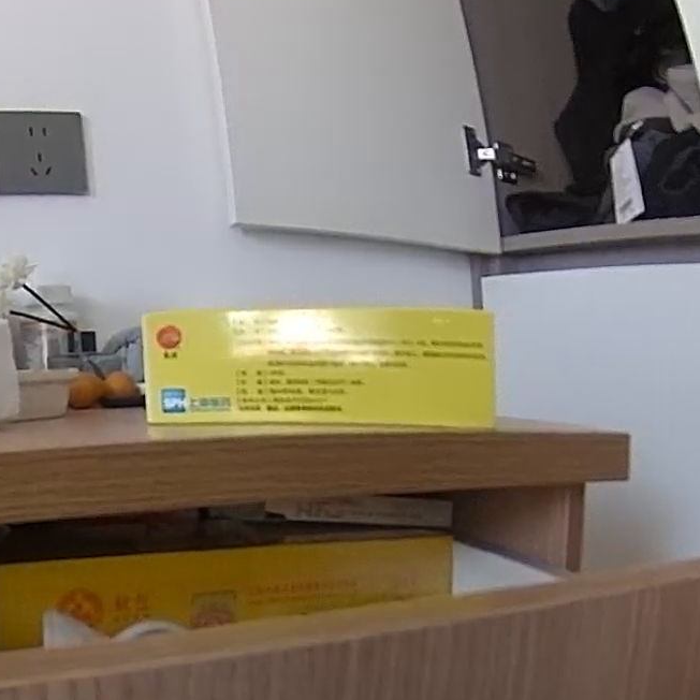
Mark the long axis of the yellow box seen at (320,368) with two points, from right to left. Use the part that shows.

(494,371) and (144,372)

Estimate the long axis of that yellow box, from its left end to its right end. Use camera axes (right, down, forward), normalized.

x=1.00, y=-0.02, z=0.01

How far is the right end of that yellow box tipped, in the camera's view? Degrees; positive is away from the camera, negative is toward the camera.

-2

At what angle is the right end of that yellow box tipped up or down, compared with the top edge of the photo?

0°.

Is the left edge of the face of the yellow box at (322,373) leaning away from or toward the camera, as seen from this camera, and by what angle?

Away by 2°.

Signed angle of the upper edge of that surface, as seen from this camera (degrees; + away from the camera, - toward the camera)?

0

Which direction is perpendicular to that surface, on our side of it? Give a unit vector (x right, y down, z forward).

x=0.00, y=-0.03, z=-1.00

